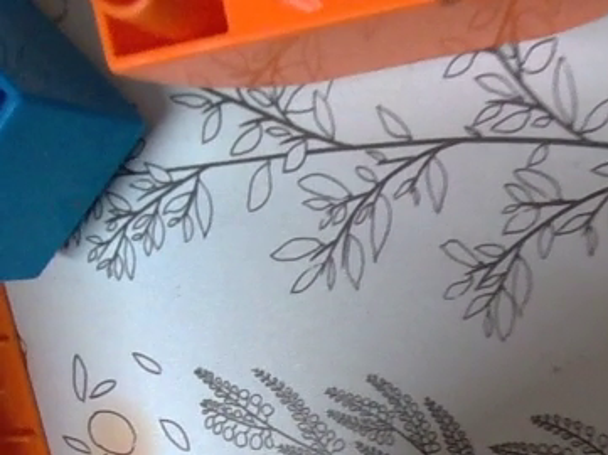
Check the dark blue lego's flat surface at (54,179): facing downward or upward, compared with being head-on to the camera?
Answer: Down.
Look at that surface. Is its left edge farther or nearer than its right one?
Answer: Nearer.
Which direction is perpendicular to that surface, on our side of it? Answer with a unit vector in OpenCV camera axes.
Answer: [0.67, 0.68, -0.29]
